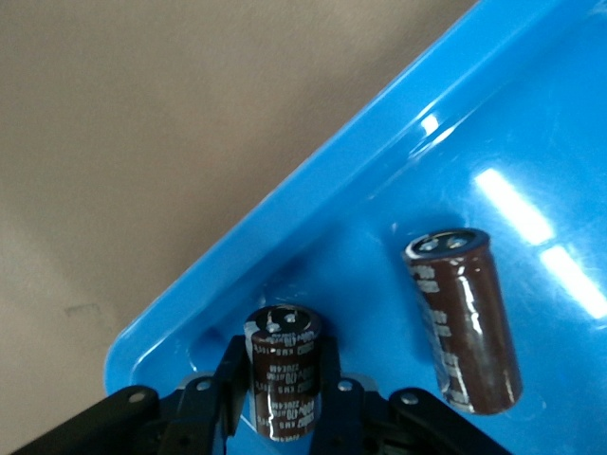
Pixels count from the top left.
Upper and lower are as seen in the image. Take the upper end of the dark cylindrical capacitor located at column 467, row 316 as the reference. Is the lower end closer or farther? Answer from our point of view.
Farther.

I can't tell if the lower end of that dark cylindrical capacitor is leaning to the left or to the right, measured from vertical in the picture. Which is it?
To the right.

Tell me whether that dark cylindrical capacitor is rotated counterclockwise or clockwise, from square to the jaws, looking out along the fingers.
Counterclockwise.

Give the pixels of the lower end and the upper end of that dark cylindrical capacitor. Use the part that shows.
column 489, row 413 and column 447, row 229

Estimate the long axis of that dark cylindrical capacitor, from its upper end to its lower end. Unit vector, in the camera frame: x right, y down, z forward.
[0.29, 0.94, 0.17]

